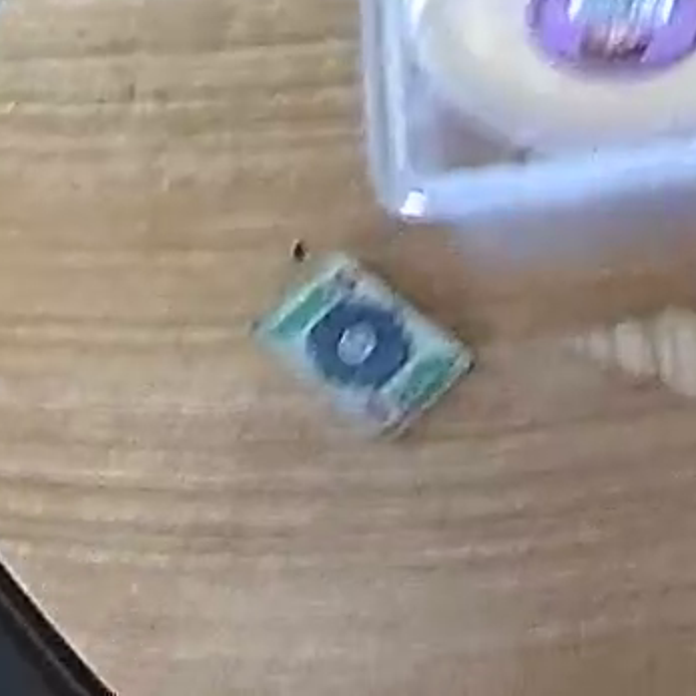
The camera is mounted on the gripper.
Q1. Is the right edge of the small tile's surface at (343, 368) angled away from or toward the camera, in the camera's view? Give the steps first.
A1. Normal (right, down, forward): x=-0.18, y=-0.11, z=-0.98
Result: toward

